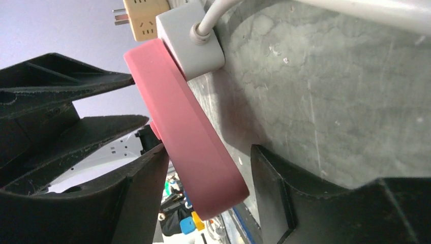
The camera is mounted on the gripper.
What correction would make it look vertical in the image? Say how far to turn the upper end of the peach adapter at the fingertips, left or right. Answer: Turn it right by 26°
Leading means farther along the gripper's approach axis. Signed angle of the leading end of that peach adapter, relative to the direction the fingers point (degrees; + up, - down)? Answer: 17
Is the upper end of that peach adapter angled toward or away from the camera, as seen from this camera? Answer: Away from the camera
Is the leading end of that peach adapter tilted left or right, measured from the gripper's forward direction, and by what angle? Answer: Left by 29°
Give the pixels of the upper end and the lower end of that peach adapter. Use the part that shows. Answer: x=143, y=43 and x=225, y=211
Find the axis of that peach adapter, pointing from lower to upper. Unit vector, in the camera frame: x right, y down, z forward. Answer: (-0.46, -0.82, 0.35)
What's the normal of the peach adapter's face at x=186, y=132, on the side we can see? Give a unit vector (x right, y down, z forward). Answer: (-0.01, -0.39, -0.92)
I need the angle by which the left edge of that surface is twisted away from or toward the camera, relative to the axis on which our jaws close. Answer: Toward the camera by 1°
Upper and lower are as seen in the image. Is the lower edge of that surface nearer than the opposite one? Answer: Yes
